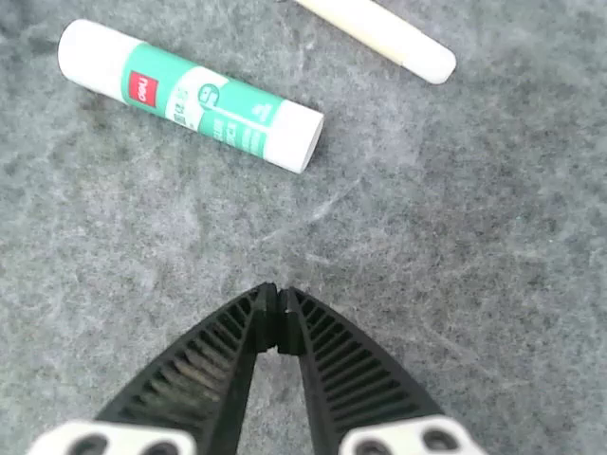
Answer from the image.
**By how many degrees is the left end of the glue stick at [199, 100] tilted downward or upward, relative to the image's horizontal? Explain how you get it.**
Ends: left [59, 42]; right [314, 148]
Result: 22 degrees upward

